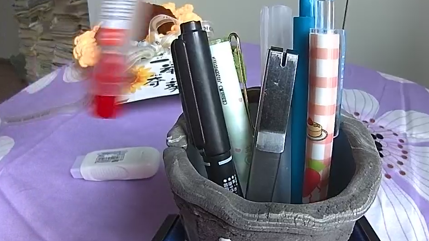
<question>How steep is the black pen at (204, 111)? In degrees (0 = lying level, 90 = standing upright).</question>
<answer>65 degrees</answer>
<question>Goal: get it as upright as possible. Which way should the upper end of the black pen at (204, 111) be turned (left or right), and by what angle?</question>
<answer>Turn it right by 12 degrees</answer>
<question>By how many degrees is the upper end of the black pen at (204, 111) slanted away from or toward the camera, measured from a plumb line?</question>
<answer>Away from the camera by 23 degrees</answer>
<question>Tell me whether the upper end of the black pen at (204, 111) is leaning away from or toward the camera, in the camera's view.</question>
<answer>Toward the camera</answer>
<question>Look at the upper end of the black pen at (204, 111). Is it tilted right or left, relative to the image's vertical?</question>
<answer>Left</answer>
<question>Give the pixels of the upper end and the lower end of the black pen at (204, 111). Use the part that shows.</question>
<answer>(183, 22) and (229, 199)</answer>
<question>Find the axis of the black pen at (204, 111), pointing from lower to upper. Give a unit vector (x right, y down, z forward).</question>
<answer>[-0.25, -0.95, -0.18]</answer>
